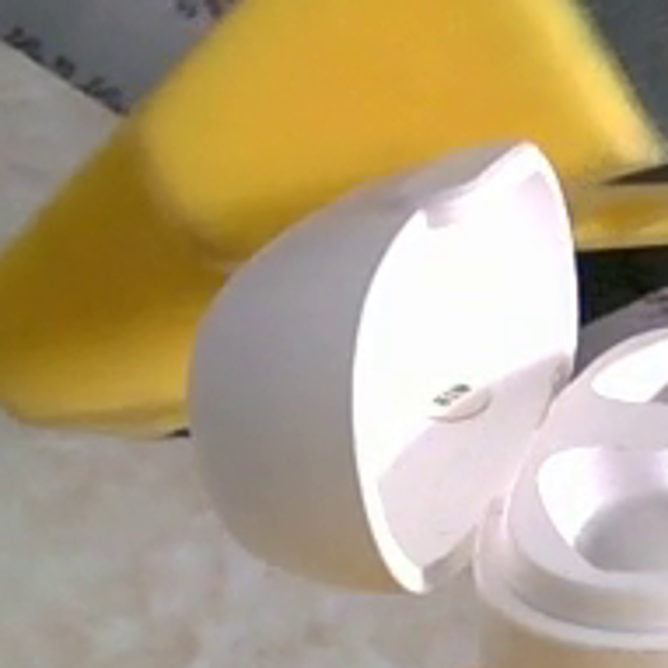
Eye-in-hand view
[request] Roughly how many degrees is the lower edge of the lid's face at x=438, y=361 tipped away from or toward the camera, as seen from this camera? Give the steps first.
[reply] Normal (right, down, forward): x=0.85, y=0.00, z=-0.53
Result: Away by 1 degree
